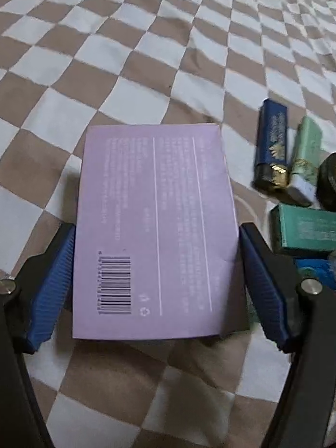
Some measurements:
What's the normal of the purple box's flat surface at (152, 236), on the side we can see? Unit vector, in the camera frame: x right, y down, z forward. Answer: x=0.05, y=-0.36, z=-0.93
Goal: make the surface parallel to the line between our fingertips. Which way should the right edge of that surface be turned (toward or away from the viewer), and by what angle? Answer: 0 degrees.
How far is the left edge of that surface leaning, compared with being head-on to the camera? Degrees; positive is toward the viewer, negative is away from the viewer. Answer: 0
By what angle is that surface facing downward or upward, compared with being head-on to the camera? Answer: Up by 18 degrees.
